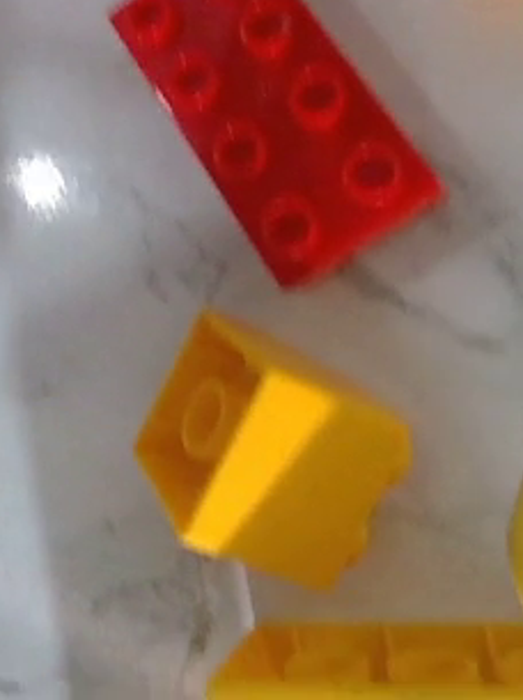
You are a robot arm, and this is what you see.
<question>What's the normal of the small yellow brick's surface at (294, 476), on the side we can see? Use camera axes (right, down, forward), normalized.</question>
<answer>(0.41, 0.37, -0.84)</answer>
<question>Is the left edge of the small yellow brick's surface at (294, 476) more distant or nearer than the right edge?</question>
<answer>nearer</answer>
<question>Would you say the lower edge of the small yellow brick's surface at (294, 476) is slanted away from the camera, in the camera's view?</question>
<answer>yes</answer>
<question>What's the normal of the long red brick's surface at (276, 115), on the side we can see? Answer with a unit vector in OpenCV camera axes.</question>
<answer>(-0.22, 0.01, -0.98)</answer>
